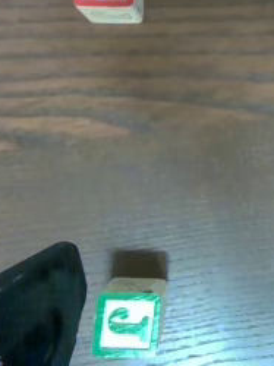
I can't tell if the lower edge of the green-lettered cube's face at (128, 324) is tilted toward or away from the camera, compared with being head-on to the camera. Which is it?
away from the camera
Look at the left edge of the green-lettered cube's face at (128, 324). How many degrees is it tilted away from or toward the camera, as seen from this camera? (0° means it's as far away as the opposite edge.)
away from the camera by 7 degrees
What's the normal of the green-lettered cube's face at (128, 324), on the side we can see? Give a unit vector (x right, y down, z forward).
x=-0.12, y=0.10, z=-0.99
